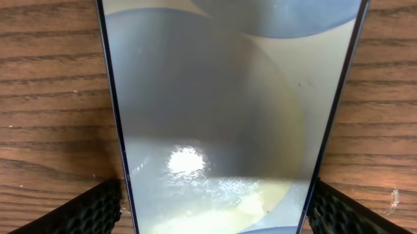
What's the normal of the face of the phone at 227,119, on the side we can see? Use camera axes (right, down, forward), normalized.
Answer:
(-0.02, 0.38, -0.92)
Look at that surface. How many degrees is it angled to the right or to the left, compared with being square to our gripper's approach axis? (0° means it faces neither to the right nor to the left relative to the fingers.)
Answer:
Left by 1 degree
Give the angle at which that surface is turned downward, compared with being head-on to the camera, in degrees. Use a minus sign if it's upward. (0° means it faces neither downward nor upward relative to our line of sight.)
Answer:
23
